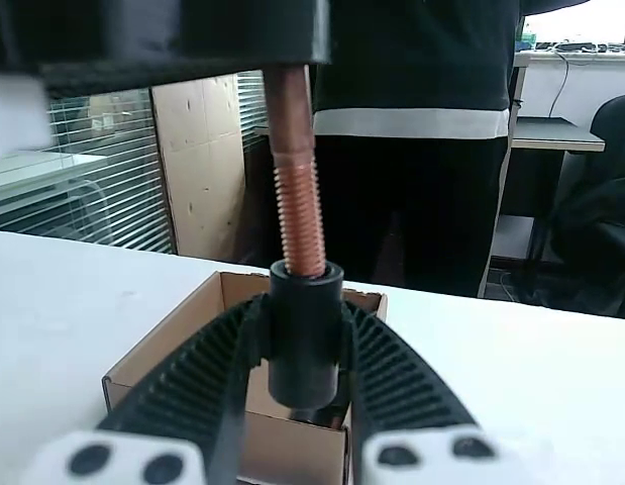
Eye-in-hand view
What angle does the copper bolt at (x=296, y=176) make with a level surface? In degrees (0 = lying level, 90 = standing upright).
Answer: 85 deg.
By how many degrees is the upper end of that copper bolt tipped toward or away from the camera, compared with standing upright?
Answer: 0 deg.
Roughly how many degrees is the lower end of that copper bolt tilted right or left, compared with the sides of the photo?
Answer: 5 deg right.
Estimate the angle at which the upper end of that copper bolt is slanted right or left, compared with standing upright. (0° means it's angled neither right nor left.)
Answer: 5 deg left.
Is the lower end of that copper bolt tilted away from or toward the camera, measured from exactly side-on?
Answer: Away.
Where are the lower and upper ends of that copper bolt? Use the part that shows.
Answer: (x=306, y=277) and (x=286, y=66)
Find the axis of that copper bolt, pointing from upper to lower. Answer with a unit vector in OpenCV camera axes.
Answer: (0.08, 0.92, 0.38)
